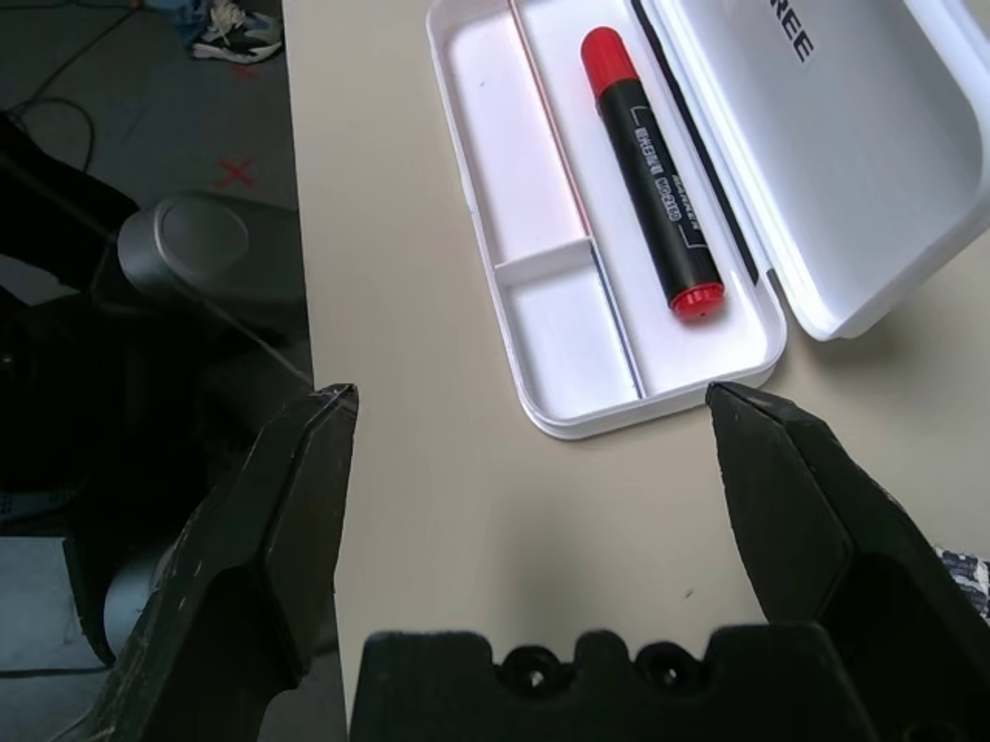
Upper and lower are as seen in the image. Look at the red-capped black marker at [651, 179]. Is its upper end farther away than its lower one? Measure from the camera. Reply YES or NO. YES
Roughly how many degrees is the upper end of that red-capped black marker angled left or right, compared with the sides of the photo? left by 21°
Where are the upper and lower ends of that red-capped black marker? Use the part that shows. [594, 30] and [704, 316]
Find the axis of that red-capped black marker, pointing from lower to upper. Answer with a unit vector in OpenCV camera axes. x=-0.21, y=-0.91, z=0.36
